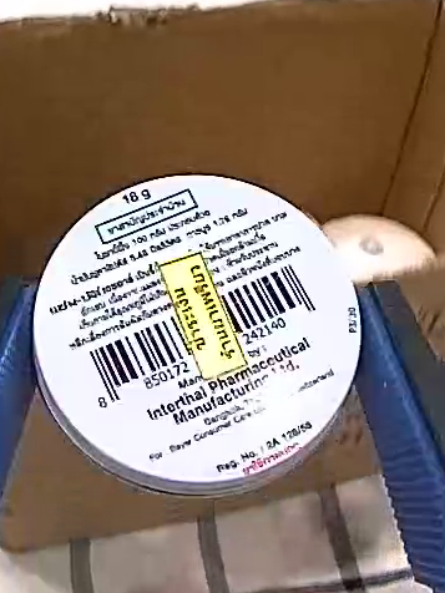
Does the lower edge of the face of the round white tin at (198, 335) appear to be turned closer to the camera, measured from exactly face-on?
yes
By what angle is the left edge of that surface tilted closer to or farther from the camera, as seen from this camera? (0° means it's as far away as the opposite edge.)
closer by 4 deg
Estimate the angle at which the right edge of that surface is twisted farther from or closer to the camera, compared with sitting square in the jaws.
farther by 3 deg
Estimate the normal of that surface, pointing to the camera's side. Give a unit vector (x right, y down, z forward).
[0.09, -0.32, -0.94]
